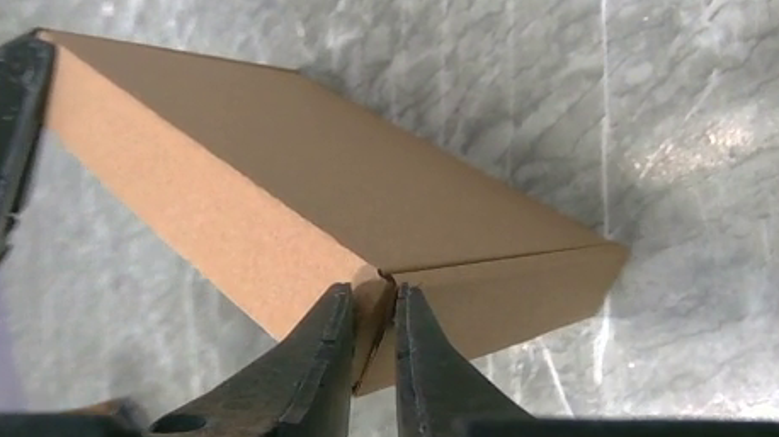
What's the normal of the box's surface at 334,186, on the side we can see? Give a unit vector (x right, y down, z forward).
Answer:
(0.31, -0.89, -0.32)
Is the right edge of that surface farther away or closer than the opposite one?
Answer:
Farther away.
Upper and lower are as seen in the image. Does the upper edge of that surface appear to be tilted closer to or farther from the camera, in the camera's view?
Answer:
Farther from the camera.
